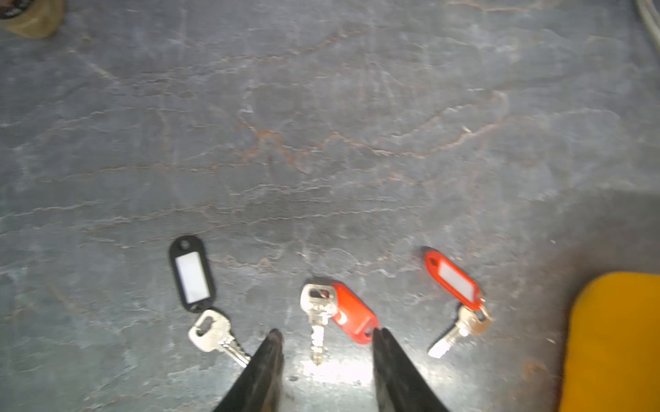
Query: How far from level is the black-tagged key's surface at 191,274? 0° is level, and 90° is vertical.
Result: 2 degrees
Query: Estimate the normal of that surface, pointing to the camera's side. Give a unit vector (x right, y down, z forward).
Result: [0.08, -0.05, -1.00]
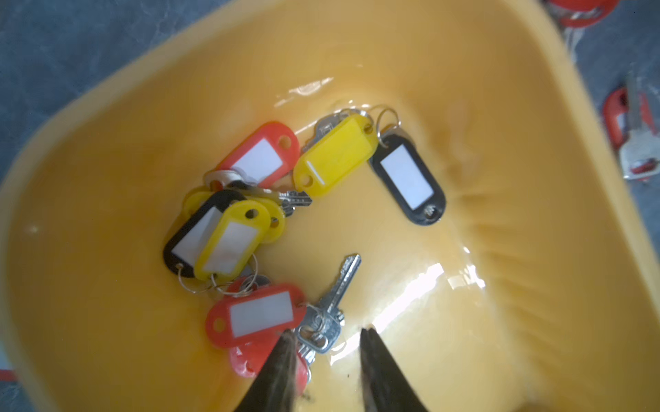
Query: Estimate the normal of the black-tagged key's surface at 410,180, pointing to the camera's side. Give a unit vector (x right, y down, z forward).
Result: [0.03, 0.12, -0.99]
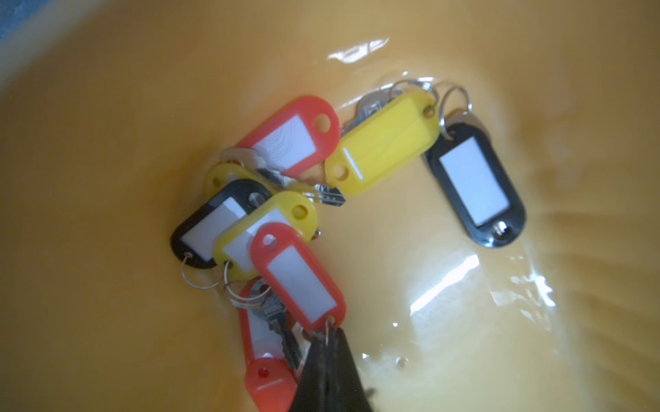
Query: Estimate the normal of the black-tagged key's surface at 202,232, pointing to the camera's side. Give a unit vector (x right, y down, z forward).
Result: [0.01, 0.22, -0.98]
